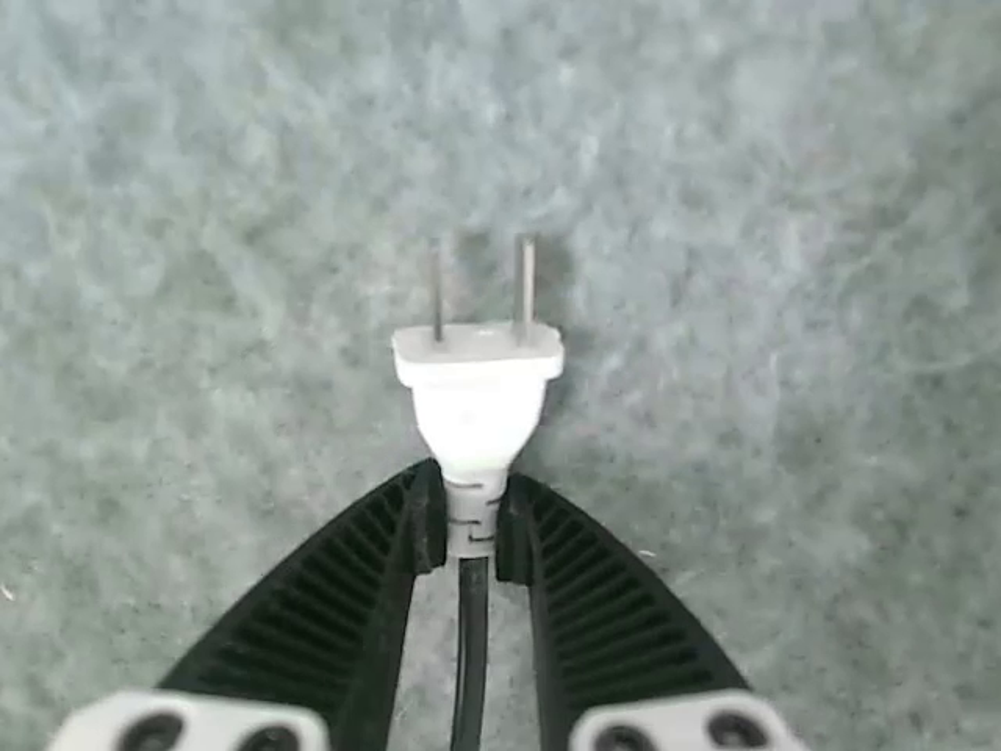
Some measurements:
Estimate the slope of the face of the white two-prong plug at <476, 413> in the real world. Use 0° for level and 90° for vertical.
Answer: 13 degrees
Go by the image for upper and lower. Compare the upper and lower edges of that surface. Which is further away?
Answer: lower
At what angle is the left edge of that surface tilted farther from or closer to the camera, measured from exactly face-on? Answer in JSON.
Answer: {"direction": "closer", "degrees": 5}
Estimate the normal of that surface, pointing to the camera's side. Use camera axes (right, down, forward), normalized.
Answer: (0.09, 0.60, -0.79)
